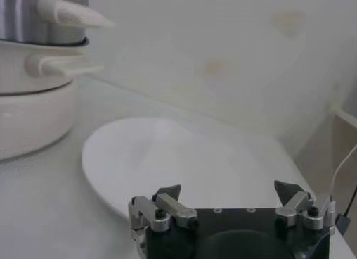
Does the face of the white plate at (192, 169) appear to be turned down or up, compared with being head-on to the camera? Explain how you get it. Normal (right, down, forward): (0.28, -0.87, -0.41)
Result: up
